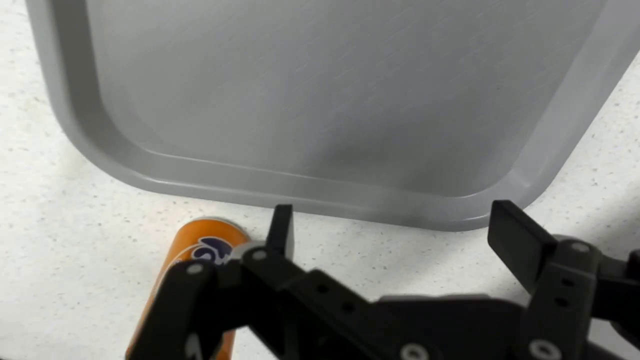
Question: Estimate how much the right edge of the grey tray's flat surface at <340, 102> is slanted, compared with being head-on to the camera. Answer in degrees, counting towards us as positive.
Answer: -4

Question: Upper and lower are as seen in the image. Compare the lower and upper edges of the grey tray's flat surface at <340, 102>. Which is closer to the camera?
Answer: The upper edge.

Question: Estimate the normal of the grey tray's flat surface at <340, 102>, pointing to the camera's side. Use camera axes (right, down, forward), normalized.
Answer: x=0.02, y=0.57, z=-0.82

